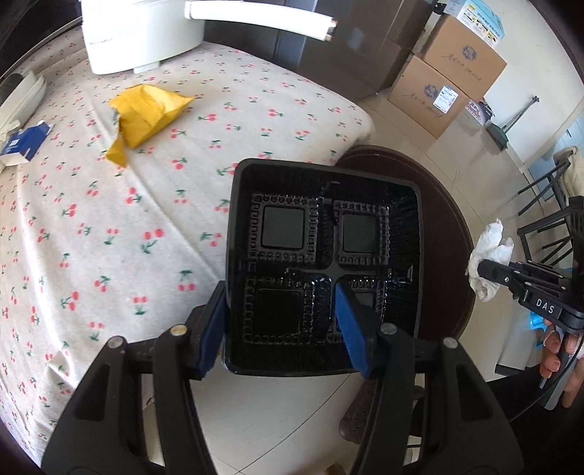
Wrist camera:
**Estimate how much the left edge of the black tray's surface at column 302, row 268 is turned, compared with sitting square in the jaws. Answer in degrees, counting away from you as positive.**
-6

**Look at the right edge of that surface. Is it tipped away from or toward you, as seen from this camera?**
Away.

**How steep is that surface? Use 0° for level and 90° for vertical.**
17°.

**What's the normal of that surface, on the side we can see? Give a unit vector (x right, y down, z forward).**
x=0.16, y=-0.15, z=-0.98

